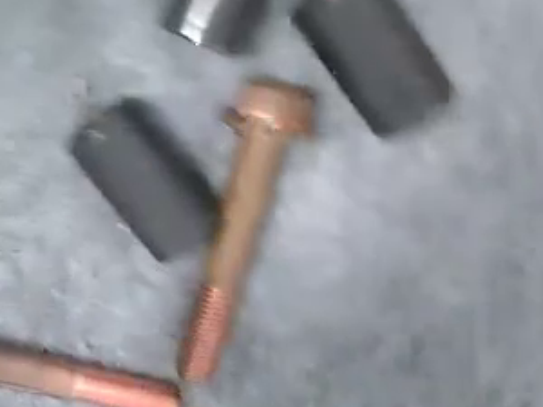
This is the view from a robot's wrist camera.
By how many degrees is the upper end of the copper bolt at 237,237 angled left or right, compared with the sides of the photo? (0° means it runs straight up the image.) right by 15°
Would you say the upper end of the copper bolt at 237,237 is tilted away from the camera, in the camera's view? no
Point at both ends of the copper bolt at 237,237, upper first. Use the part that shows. 279,82 and 198,384
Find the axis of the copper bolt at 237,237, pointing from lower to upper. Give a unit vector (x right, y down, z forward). [0.24, -0.91, -0.34]
